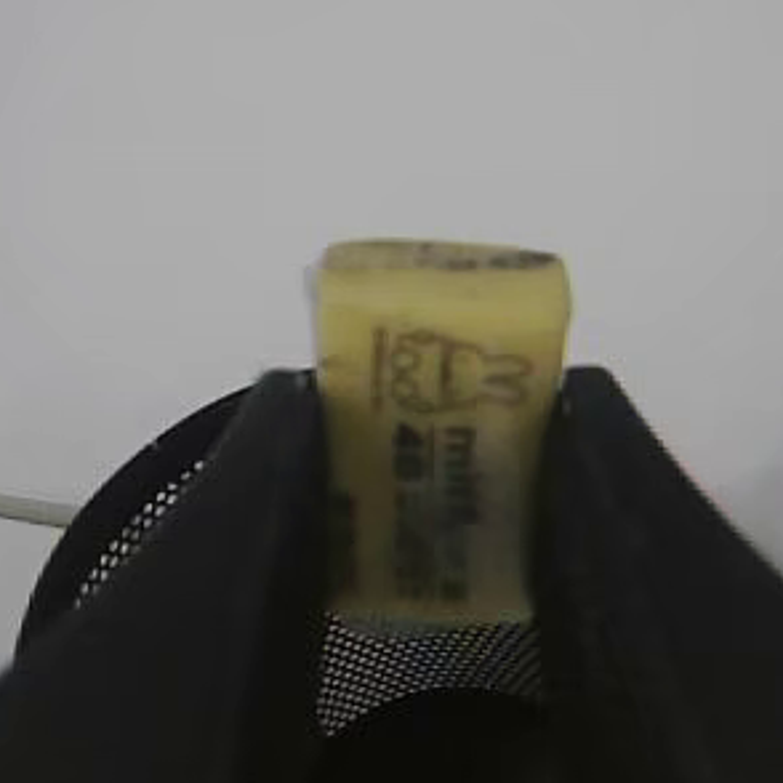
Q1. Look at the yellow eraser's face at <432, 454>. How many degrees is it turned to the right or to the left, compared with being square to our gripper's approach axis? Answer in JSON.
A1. {"direction": "left", "degrees": 1}

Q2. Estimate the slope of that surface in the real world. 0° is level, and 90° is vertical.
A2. 69°.

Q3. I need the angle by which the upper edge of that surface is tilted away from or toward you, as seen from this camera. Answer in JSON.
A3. {"direction": "toward", "degrees": 30}

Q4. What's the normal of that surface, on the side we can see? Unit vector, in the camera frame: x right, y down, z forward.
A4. (-0.02, 0.46, -0.89)

